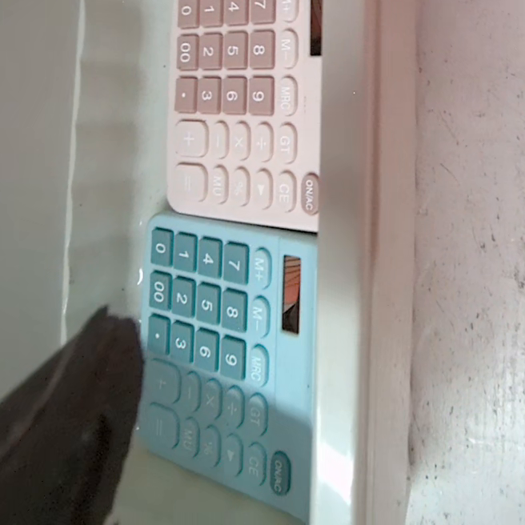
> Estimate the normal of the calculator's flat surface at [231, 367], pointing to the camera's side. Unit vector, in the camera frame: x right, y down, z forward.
x=-0.59, y=0.26, z=-0.77
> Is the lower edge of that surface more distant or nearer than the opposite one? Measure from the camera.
more distant
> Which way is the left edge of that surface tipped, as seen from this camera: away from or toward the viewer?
away
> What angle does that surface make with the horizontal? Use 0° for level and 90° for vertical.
6°
